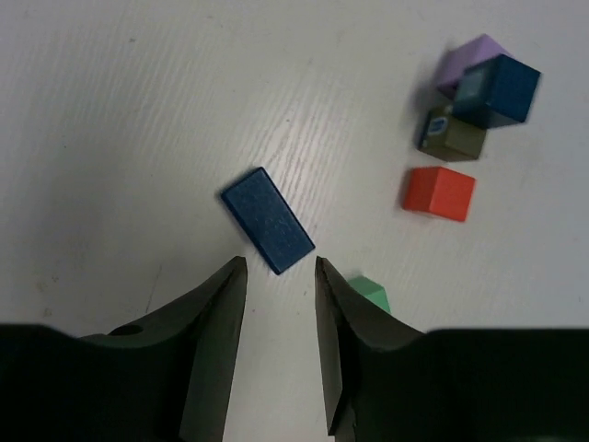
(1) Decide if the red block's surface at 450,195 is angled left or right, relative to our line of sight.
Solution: right
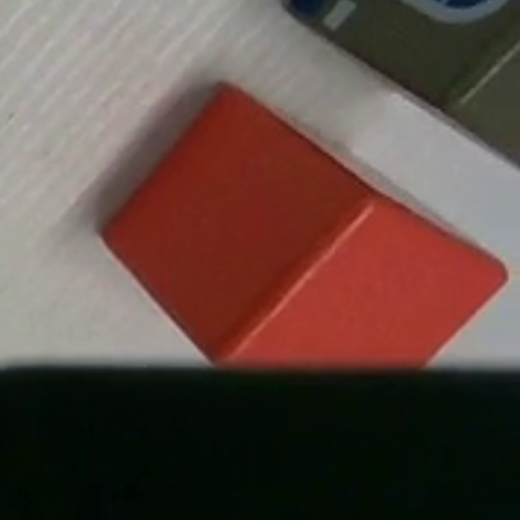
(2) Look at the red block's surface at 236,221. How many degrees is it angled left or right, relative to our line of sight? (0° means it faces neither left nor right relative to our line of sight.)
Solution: left by 36 degrees
